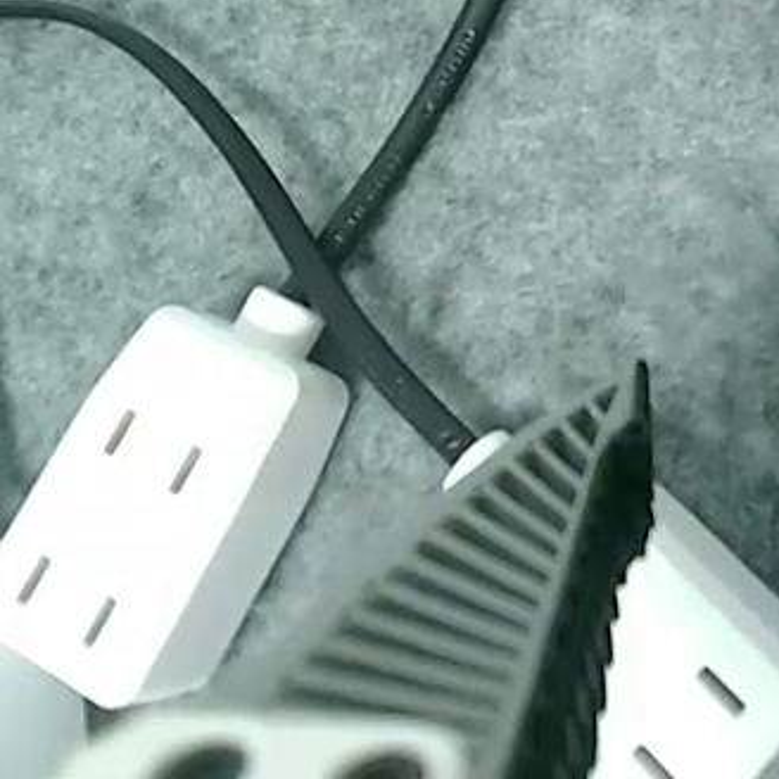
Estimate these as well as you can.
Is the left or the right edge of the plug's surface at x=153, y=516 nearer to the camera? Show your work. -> Normal (right, down, forward): x=-0.38, y=-0.14, z=-0.92
Result: The right edge
